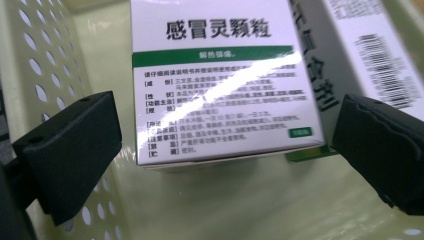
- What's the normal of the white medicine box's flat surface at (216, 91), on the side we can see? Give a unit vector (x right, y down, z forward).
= (0.13, -0.24, -0.96)
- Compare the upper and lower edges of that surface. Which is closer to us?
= The lower edge.
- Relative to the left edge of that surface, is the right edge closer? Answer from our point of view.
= No.
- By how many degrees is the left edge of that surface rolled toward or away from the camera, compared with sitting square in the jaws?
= Toward the camera by 8 degrees.
